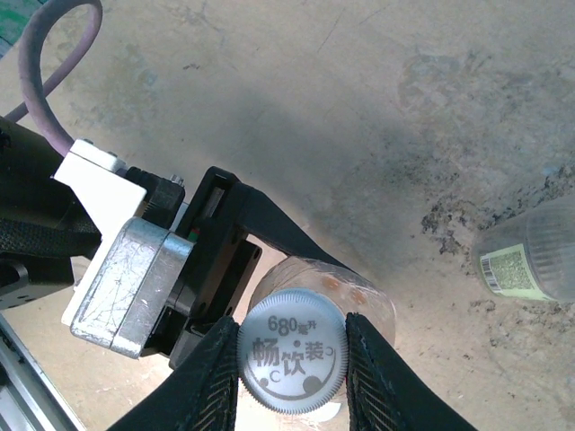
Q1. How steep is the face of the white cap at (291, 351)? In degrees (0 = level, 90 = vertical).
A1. 9 degrees

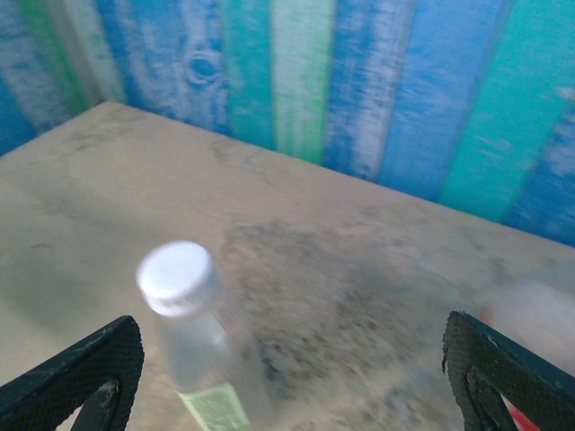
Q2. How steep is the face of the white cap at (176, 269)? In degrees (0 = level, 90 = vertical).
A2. 2 degrees

